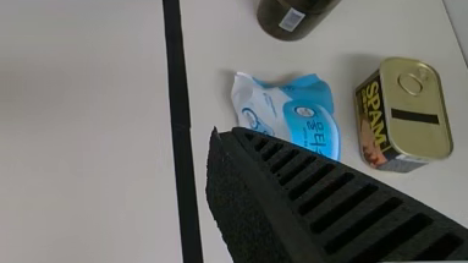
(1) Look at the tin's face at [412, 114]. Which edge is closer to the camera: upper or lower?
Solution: lower
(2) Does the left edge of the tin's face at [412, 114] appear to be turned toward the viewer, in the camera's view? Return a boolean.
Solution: true
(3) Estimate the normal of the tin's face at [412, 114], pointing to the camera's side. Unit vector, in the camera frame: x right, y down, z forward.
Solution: [0.29, -0.41, -0.86]
